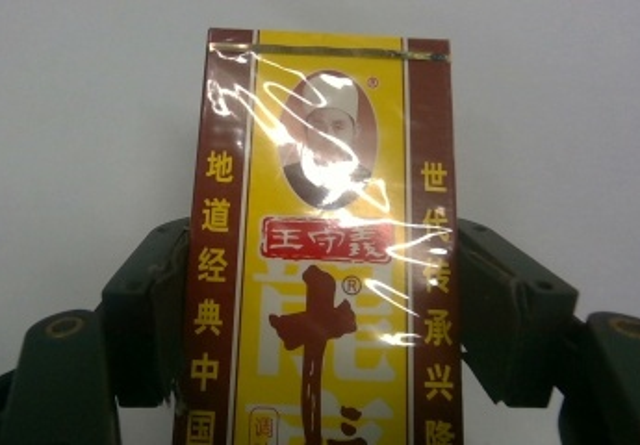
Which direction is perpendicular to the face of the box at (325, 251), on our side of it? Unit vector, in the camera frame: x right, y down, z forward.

[0.09, -0.18, -0.98]

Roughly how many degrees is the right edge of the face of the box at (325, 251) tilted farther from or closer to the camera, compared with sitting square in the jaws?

Closer to the camera by 1 degree.

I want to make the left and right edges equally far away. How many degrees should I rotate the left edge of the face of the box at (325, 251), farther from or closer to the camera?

Turn it farther from the camera by 6 degrees.

